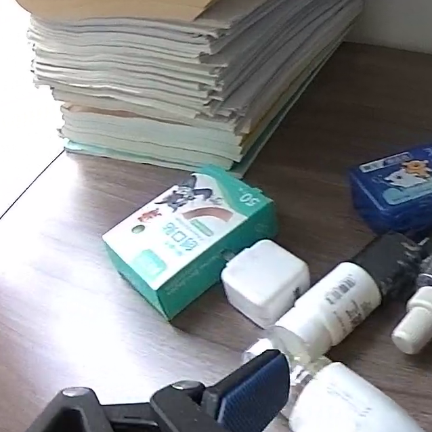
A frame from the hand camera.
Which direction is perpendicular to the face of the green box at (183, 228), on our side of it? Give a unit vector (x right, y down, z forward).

x=-0.20, y=-0.73, z=-0.66

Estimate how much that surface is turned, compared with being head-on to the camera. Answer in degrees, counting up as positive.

47

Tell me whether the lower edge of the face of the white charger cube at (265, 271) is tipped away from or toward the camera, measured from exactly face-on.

Toward the camera

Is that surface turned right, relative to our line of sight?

No

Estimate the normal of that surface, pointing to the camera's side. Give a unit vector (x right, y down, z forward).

x=-0.19, y=-0.72, z=-0.66

